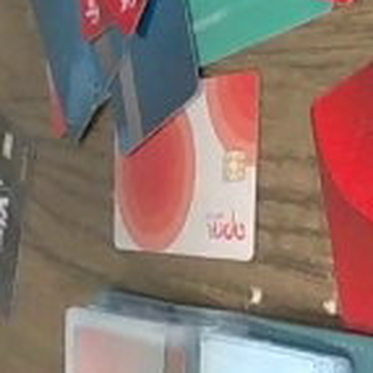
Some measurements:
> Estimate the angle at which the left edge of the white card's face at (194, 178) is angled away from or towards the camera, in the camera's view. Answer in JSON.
{"direction": "away", "degrees": 58}
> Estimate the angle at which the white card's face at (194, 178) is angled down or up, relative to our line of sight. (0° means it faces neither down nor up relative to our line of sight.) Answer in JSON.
{"direction": "up", "degrees": 3}
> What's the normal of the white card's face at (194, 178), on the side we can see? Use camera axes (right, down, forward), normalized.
(-0.85, -0.02, -0.52)
